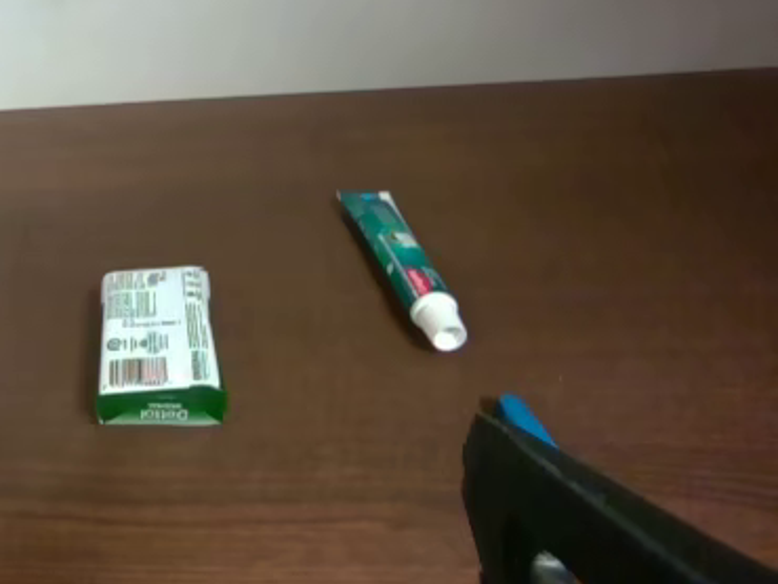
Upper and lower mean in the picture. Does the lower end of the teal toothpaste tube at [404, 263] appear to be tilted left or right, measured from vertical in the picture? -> Right.
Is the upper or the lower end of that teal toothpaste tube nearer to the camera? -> The lower end.
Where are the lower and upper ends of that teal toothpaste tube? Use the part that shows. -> [458, 348] and [353, 184]
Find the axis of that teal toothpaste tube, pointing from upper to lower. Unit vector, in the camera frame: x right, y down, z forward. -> (0.30, 0.59, -0.75)
